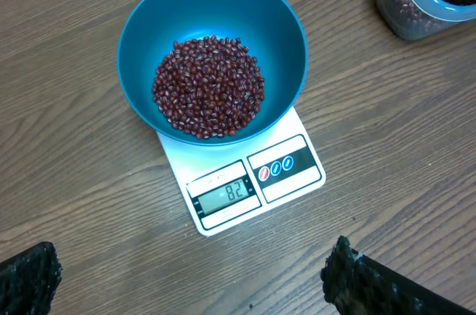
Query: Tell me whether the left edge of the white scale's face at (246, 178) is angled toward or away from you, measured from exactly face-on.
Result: toward me
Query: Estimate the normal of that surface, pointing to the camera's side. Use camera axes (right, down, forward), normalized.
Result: x=0.14, y=-0.10, z=-0.98
